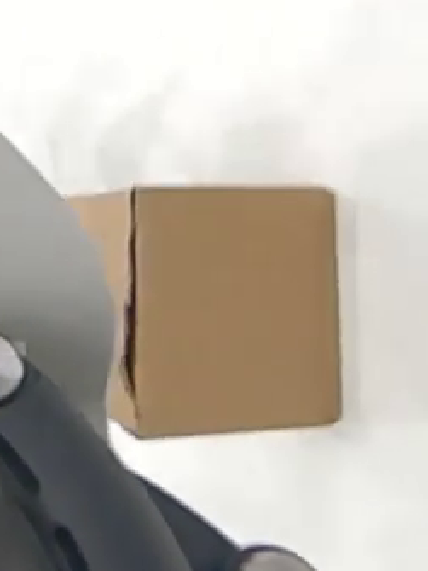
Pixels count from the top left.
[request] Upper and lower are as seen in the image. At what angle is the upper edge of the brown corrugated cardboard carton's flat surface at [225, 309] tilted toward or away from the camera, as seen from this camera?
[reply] toward the camera by 8 degrees
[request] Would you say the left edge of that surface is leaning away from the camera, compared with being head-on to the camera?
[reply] no
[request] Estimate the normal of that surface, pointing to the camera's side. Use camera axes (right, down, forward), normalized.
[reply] [0.43, 0.09, -0.90]
